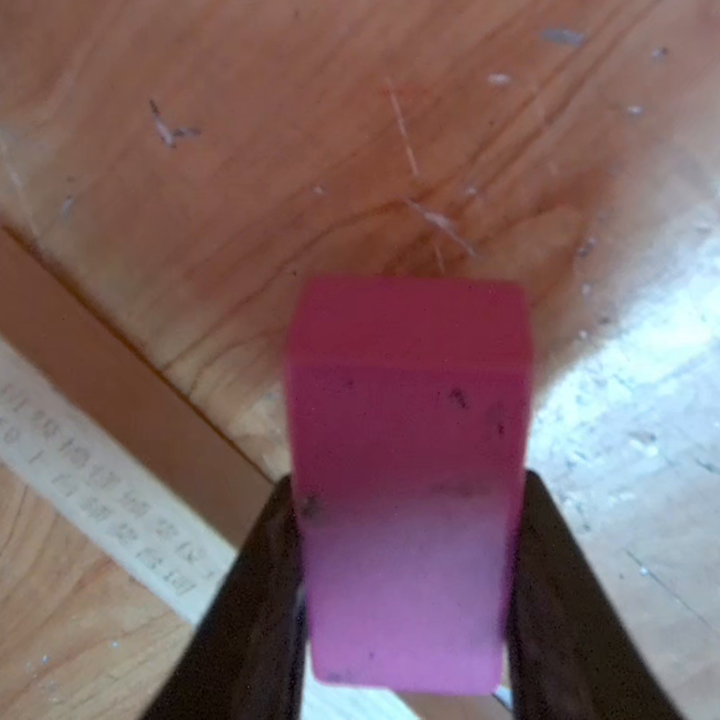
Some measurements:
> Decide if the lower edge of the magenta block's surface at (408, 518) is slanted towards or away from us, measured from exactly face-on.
away
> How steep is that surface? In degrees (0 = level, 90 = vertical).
7°
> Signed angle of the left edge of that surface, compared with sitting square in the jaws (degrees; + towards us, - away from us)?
-4
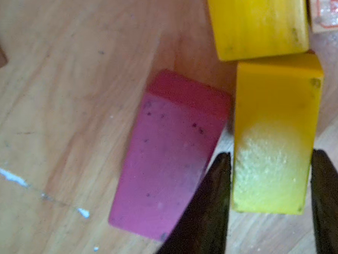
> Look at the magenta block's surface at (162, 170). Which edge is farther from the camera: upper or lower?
lower
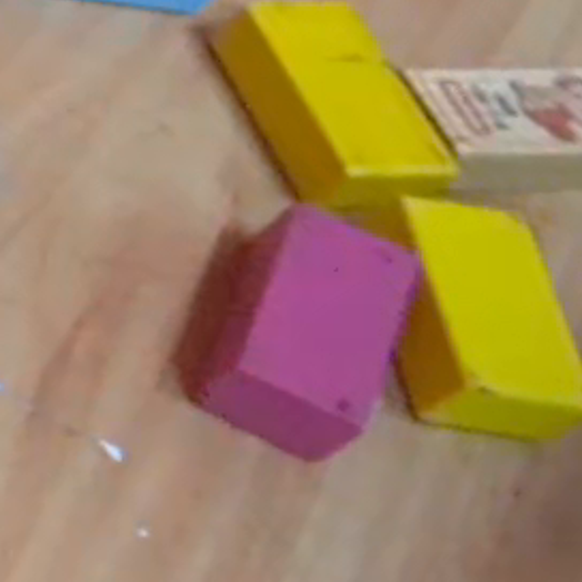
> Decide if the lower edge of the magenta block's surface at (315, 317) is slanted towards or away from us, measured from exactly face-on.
towards
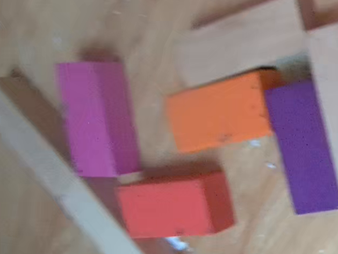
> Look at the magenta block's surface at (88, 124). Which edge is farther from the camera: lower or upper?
lower
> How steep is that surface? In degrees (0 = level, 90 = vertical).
2°
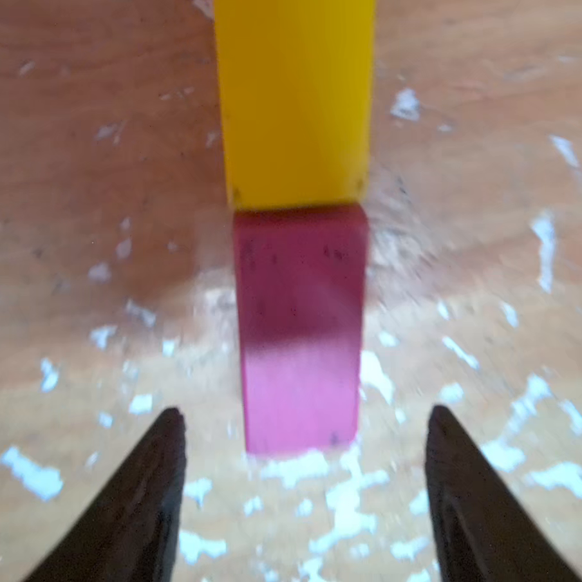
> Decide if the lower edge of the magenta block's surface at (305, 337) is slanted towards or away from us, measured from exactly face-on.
away
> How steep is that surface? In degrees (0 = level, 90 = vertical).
0°
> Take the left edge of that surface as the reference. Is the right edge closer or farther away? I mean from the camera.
farther away
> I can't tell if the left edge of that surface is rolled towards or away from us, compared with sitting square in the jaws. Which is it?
towards
